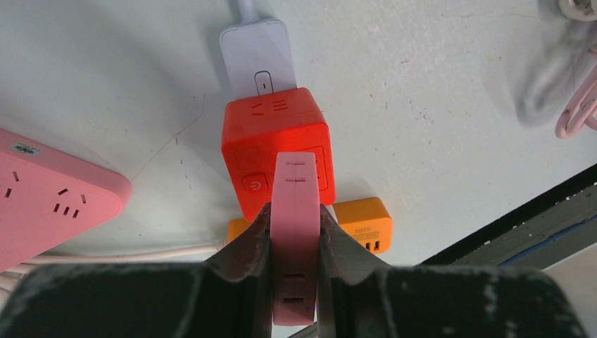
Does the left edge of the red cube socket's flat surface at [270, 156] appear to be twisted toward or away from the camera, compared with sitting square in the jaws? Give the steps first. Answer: Normal (right, down, forward): [0.14, 0.53, -0.84]
Line between the fingertips: [1.00, -0.01, -0.01]
Result: Toward the camera.
